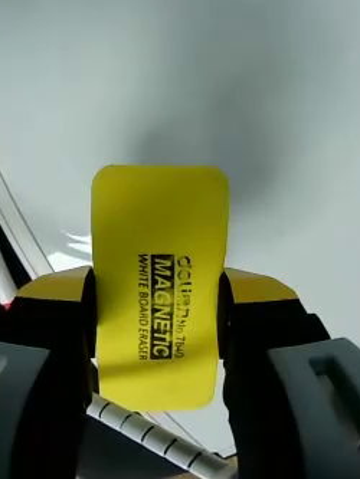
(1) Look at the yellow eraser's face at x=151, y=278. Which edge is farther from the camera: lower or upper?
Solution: Lower
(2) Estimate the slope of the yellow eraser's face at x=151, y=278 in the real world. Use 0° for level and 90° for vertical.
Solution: 3°
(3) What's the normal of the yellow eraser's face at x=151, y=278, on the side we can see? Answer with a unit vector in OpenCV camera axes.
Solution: x=0.08, y=0.18, z=-0.98
